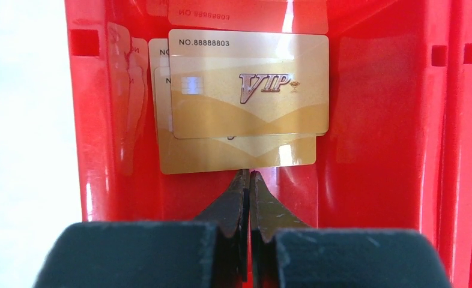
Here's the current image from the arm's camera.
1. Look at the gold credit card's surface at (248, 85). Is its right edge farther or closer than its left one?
Farther
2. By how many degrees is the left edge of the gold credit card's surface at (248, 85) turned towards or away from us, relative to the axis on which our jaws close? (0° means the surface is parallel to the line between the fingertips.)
15 degrees towards us
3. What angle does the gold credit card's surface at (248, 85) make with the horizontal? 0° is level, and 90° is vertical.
6 degrees
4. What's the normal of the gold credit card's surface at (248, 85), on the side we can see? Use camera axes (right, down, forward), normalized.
(0.21, 0.12, -0.97)
